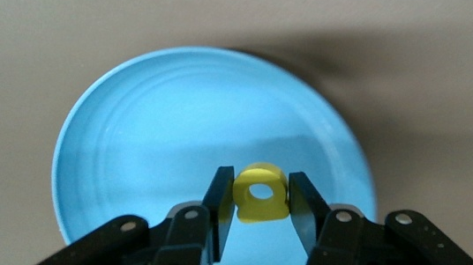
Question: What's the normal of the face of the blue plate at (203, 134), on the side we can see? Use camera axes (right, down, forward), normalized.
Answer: (-0.25, 0.39, -0.89)

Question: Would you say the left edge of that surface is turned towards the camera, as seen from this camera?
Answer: no

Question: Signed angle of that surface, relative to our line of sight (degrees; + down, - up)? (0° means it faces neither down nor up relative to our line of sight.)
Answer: 24

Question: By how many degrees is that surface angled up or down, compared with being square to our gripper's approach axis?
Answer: down by 6 degrees

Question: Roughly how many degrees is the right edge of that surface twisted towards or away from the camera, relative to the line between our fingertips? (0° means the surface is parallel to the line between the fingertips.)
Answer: towards the camera by 7 degrees

